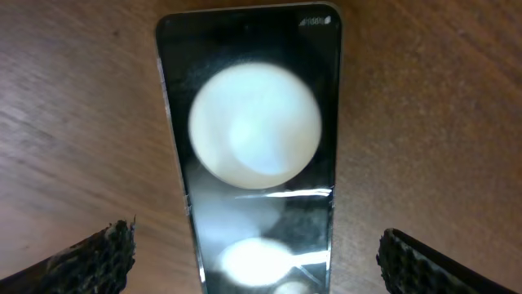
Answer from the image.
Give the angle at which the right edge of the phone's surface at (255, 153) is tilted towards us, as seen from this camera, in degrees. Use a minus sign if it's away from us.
1

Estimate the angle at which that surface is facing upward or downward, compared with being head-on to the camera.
downward by 22°

